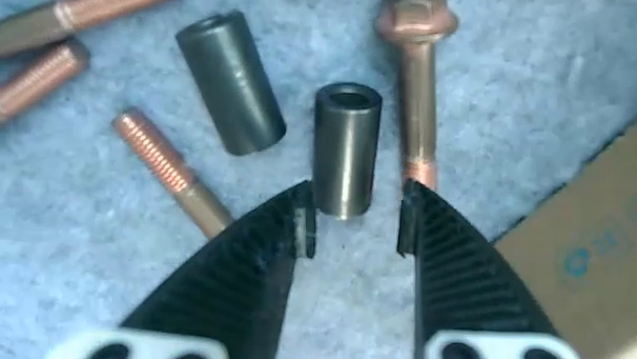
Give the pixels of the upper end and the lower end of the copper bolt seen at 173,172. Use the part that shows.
123,112 and 221,231
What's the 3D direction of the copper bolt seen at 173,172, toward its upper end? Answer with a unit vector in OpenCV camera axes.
x=-0.53, y=-0.75, z=-0.39
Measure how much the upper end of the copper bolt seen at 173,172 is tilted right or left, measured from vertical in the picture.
Left by 39°
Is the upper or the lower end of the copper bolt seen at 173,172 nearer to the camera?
Upper
